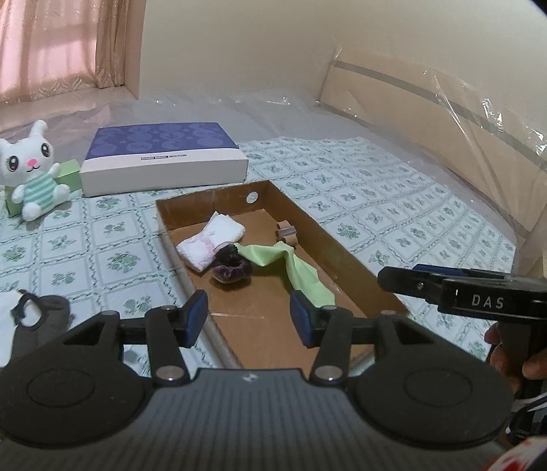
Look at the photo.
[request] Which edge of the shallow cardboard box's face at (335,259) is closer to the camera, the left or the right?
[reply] Right
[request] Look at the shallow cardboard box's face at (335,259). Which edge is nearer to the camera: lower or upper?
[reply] Upper
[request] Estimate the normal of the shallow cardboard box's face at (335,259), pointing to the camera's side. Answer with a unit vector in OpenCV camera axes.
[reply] x=-0.81, y=0.24, z=-0.53
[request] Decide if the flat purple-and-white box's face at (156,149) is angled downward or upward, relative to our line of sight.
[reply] Up
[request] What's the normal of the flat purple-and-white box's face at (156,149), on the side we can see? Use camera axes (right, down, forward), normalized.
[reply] x=0.20, y=-0.75, z=-0.63
